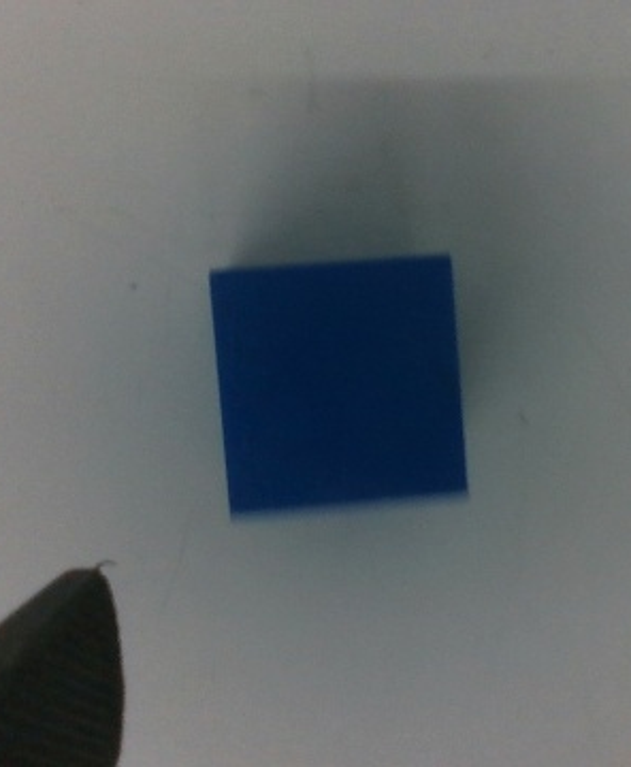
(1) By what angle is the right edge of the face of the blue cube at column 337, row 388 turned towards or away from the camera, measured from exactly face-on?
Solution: away by 3°
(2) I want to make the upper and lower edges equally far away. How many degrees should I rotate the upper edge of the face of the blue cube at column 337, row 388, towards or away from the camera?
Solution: turn it away from the camera by 1°
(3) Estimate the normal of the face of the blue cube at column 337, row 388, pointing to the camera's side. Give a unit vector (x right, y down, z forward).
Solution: [0.03, 0.01, -1.00]
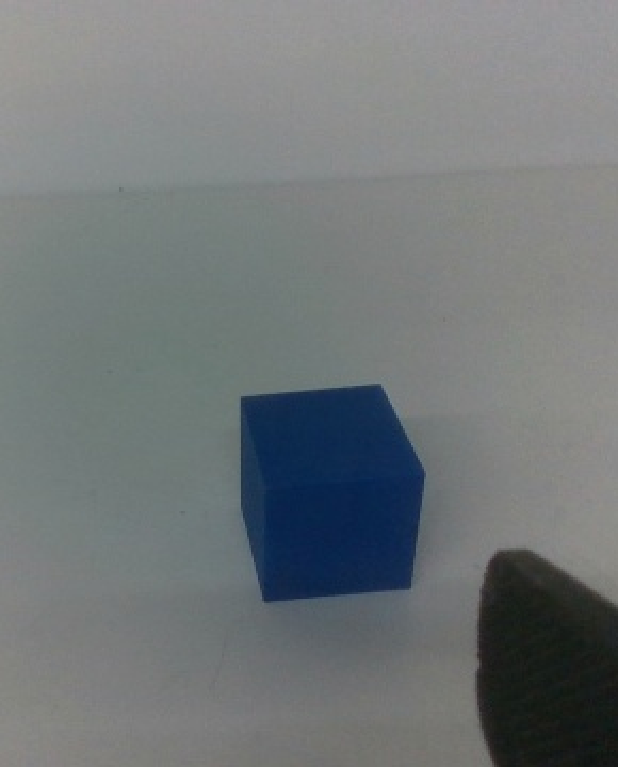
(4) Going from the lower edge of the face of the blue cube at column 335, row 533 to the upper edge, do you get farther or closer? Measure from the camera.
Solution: closer
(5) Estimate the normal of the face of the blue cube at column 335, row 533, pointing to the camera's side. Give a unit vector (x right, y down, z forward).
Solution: [0.19, 0.60, -0.78]
